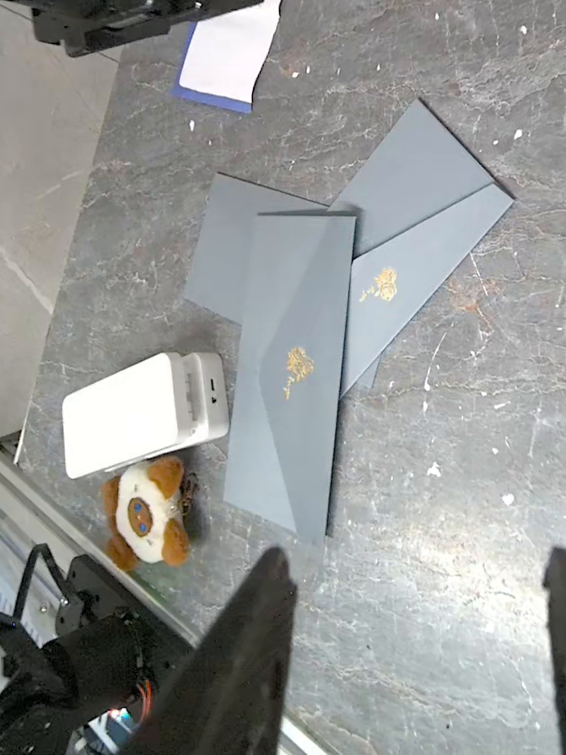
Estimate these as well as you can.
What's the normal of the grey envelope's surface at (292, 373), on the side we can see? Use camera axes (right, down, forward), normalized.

[-0.69, 0.04, -0.72]

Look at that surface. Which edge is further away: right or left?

Left

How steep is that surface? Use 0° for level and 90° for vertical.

3 degrees

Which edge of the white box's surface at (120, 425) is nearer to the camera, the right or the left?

Right

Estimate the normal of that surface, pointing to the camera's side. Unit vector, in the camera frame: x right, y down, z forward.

[-0.65, 0.04, -0.76]

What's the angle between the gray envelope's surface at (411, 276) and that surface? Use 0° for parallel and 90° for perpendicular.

3 degrees

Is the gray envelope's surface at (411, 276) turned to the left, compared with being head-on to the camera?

Yes

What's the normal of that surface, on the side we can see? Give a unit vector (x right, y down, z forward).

[-0.64, 0.09, -0.77]

